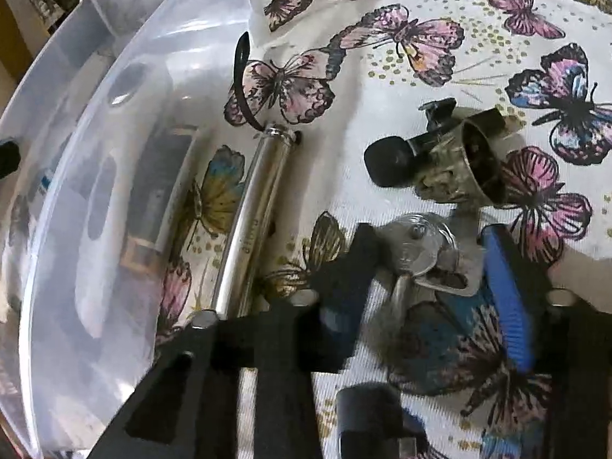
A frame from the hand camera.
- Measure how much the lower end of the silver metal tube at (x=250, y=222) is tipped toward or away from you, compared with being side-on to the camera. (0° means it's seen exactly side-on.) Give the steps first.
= Ends: lower (x=228, y=320); upper (x=282, y=125)
Axis, upper to lower (right, down, forward): x=-0.22, y=0.93, z=-0.29
Result: toward by 16°
